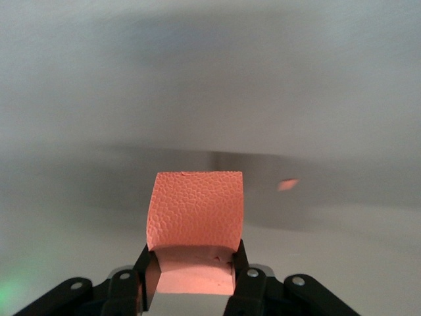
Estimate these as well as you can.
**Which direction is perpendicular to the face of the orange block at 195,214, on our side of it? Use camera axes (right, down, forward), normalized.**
(-0.02, -0.67, -0.75)

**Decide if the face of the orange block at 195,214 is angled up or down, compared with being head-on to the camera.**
up

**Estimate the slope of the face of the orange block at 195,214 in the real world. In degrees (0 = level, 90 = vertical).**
70 deg

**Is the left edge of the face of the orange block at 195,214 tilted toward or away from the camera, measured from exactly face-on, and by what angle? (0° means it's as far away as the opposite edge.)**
4 deg away

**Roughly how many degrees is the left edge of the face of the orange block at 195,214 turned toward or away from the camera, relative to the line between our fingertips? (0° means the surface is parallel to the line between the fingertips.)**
1 deg away

